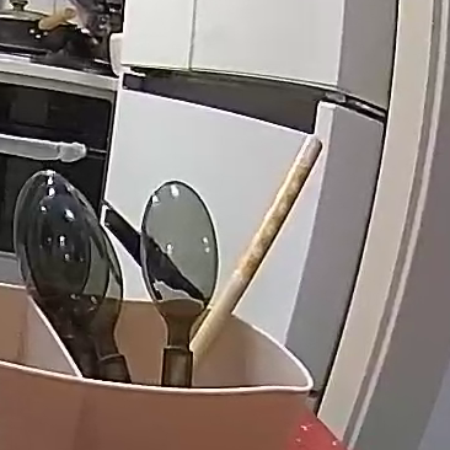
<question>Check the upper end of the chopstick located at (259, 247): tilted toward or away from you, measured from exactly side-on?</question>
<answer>away from me</answer>
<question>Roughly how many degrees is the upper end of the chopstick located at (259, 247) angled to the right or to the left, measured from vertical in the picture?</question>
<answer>30° to the right</answer>
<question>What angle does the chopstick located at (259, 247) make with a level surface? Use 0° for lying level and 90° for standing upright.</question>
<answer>52°</answer>
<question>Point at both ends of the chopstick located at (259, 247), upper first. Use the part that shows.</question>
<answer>(318, 137) and (193, 355)</answer>
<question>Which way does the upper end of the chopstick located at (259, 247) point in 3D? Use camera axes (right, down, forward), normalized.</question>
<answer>(0.50, -0.75, 0.43)</answer>
